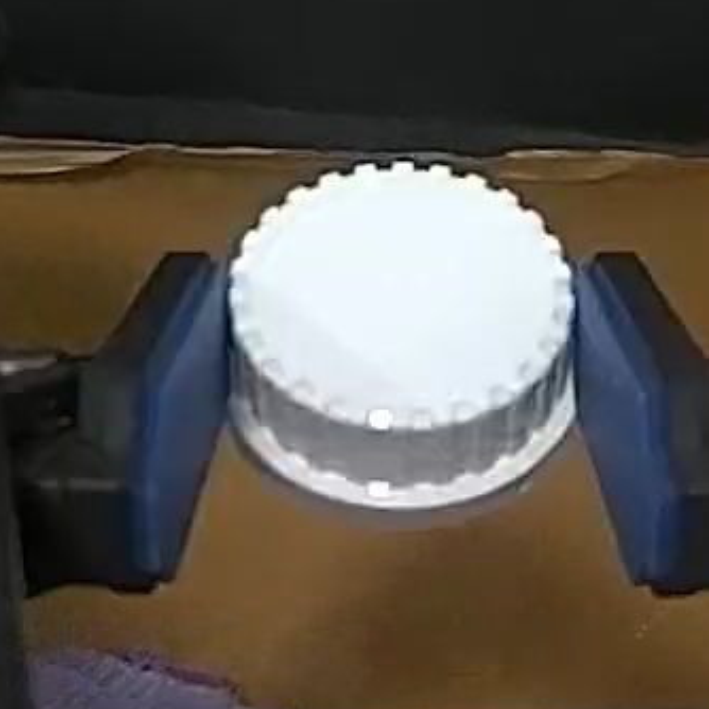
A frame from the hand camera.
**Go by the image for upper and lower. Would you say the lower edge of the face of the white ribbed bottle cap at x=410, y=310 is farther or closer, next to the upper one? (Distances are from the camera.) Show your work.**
Normal (right, down, forward): x=-0.07, y=-0.67, z=-0.74
Result: Closer.

